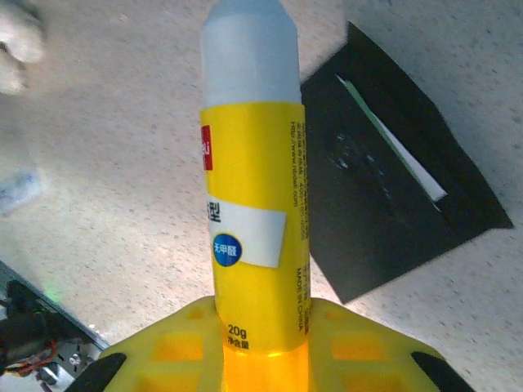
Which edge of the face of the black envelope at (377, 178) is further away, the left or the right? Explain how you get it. Normal (right, down, forward): x=-0.47, y=0.07, z=-0.88
Result: left
